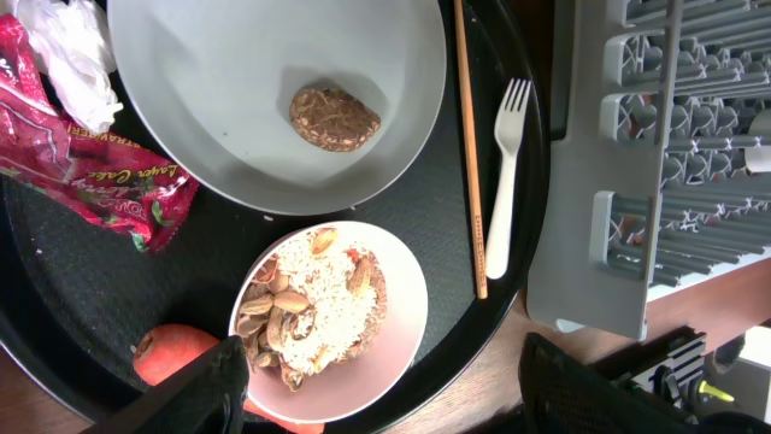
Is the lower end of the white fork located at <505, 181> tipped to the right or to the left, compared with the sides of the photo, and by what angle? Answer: left by 6 degrees
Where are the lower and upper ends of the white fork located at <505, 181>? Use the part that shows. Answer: <495, 278> and <515, 79>
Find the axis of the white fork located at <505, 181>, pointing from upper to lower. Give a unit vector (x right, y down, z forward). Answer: (-0.06, 0.99, 0.14)
